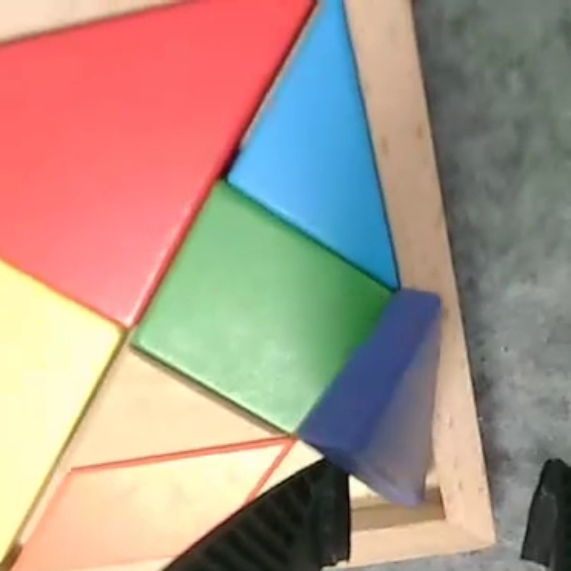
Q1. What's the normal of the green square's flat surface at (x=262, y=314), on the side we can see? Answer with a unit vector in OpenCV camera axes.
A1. x=-0.13, y=0.29, z=-0.95

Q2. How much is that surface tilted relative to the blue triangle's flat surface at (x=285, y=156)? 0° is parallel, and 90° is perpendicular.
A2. 6°.

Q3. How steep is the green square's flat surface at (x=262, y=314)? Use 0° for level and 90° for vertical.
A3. 5°.

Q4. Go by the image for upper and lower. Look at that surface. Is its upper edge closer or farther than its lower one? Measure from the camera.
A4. Closer.

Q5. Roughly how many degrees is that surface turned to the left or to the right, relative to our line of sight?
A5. Left by 10°.

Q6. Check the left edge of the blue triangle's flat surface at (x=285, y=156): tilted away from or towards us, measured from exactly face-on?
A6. Away.

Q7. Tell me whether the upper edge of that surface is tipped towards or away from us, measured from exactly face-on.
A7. Towards.

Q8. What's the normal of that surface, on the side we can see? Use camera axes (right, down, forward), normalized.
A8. x=-0.16, y=0.38, z=-0.91

